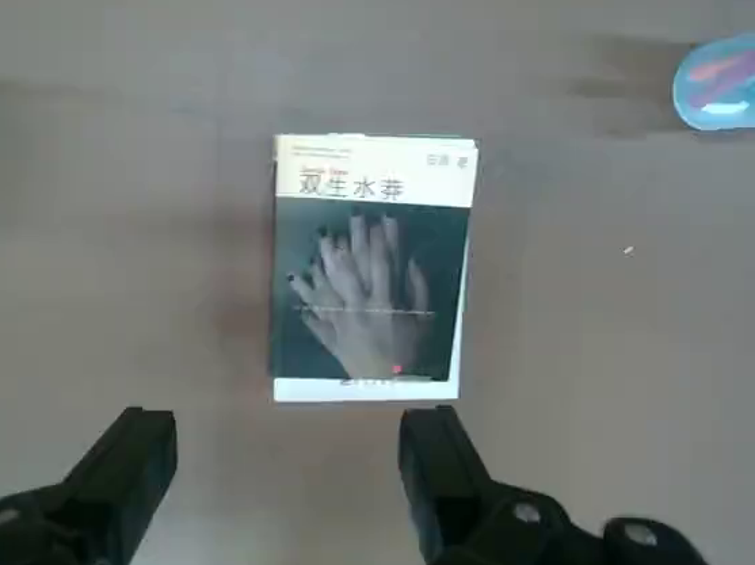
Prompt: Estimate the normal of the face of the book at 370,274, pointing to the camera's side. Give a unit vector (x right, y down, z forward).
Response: (0.16, 0.26, -0.95)

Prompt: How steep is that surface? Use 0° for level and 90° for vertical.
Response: 2°

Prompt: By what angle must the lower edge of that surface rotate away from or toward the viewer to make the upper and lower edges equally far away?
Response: turn it toward the viewer by 14°

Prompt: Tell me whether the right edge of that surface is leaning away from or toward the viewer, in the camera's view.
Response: away

